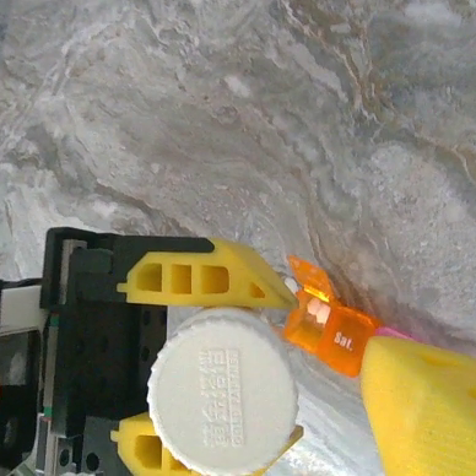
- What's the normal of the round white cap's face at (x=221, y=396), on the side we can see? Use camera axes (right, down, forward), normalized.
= (0.03, -0.09, -1.00)
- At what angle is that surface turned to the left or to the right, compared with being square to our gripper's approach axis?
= left by 7°
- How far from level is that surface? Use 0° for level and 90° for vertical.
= 34°
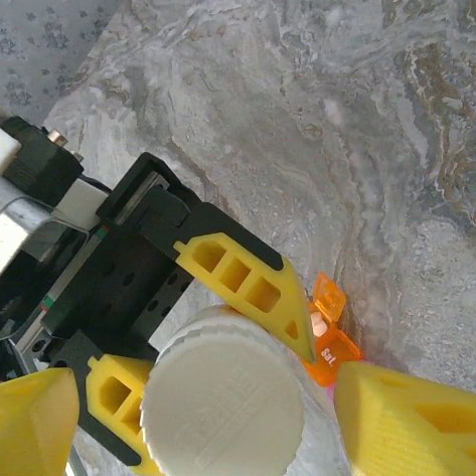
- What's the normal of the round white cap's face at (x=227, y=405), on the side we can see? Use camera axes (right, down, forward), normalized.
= (0.01, -0.09, -1.00)
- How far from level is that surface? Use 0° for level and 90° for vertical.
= 30°
